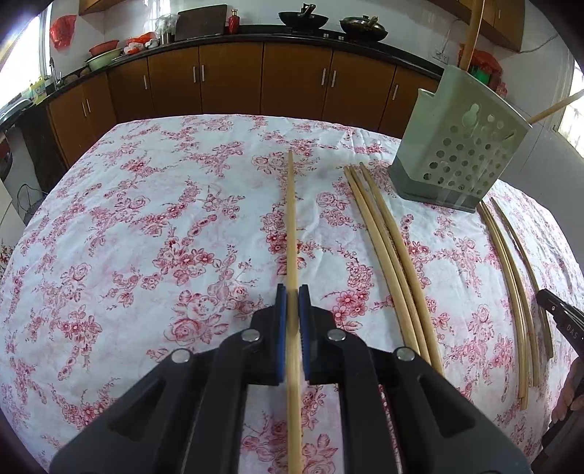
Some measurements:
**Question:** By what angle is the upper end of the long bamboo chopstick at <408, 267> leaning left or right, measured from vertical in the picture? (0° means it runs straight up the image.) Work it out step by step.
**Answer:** Ends: upper <360, 162>; lower <439, 376>
Result: Left by 20 deg.

